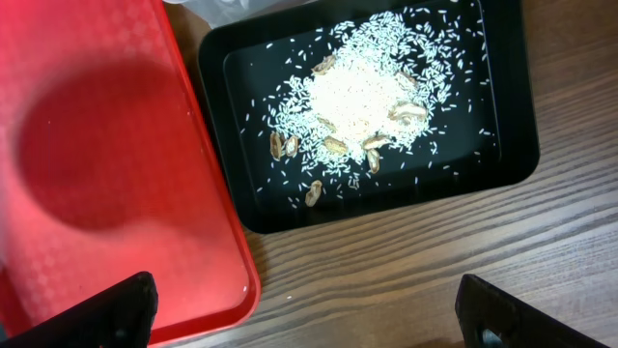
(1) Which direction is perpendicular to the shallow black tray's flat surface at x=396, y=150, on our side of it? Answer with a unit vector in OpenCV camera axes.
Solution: x=-0.05, y=0.15, z=-0.99
